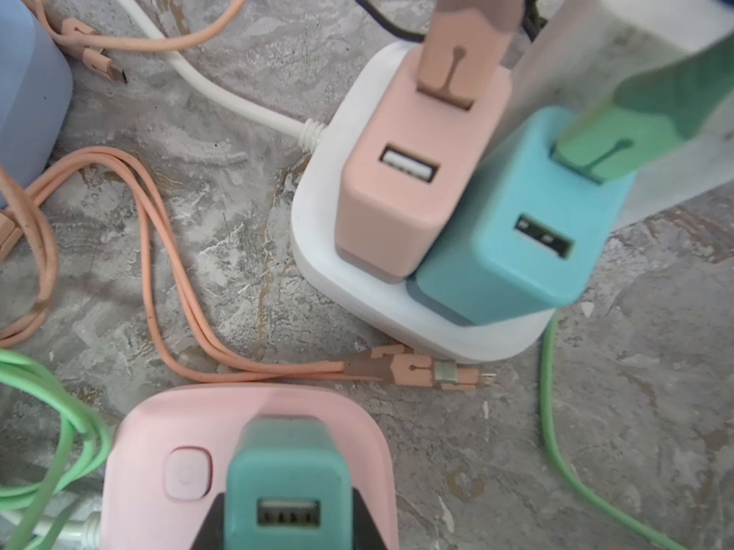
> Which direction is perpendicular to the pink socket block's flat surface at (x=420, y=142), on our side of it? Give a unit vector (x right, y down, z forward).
x=0.12, y=-0.23, z=-0.97
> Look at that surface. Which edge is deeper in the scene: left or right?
right
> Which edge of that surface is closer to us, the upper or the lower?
lower
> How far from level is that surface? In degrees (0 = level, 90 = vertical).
4°
